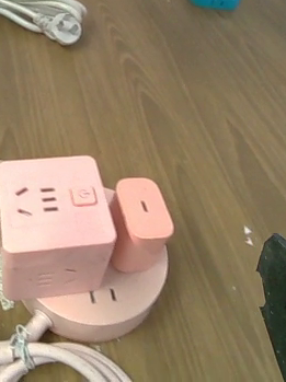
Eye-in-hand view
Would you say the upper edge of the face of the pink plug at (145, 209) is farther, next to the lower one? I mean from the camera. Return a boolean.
True
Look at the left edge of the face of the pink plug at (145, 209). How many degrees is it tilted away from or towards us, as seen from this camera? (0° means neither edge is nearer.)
Towards by 17°
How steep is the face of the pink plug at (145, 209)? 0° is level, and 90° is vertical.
1°
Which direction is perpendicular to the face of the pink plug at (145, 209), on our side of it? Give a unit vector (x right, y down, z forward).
(0.24, -0.59, -0.77)
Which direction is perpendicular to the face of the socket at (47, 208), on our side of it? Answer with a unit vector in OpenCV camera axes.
(0.23, -0.59, -0.78)
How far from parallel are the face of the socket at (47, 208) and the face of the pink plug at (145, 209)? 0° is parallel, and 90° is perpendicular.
1°
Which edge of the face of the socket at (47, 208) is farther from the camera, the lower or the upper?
Upper
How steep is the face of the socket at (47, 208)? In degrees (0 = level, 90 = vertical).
0°
